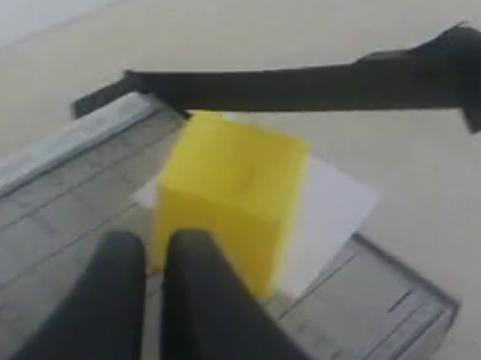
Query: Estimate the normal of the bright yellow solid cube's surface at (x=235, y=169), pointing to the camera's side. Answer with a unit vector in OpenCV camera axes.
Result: x=0.07, y=-0.69, z=-0.72
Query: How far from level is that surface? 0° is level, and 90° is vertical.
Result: 3°.
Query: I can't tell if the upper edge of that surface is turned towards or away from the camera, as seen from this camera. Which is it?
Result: Away from the camera.
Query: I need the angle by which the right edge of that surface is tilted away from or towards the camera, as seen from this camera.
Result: 5° away from the camera.
